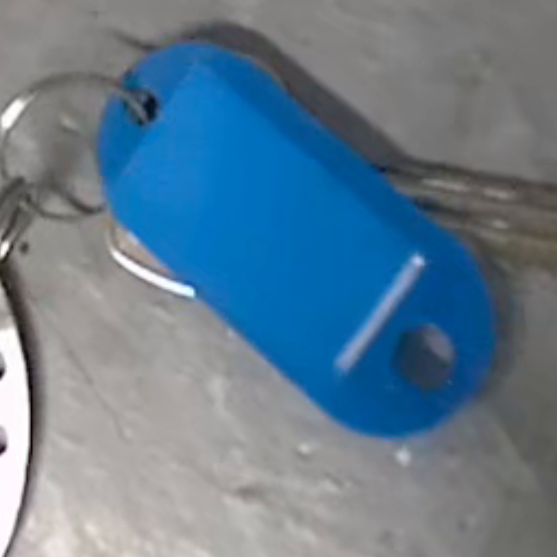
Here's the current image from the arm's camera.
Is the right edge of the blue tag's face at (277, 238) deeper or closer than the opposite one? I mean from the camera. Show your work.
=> Normal (right, down, forward): [-0.29, 0.12, -0.95]
Result: closer
